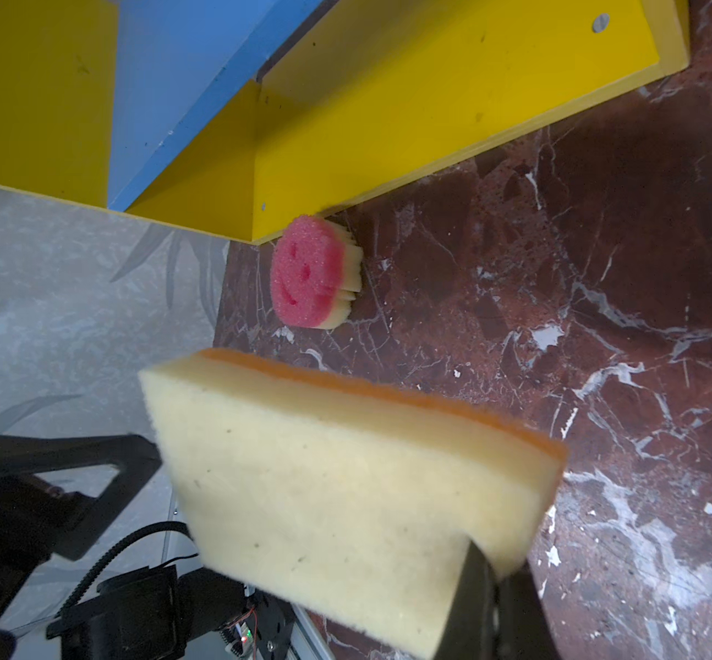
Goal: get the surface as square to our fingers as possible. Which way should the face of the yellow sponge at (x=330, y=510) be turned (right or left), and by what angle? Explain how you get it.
Normal (right, down, forward): (-0.60, 0.31, -0.74)
Fingers: (0.30, -0.44, 0.85)
Result: turn it right by 19°
